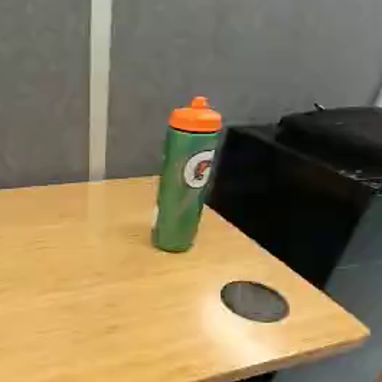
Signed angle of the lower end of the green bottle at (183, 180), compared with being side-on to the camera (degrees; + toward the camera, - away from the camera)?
-21

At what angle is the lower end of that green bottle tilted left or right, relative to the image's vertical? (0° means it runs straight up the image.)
10 degrees left

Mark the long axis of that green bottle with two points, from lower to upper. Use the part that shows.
(170, 251) and (197, 96)

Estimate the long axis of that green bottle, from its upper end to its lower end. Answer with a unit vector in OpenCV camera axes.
[-0.14, 0.92, 0.37]

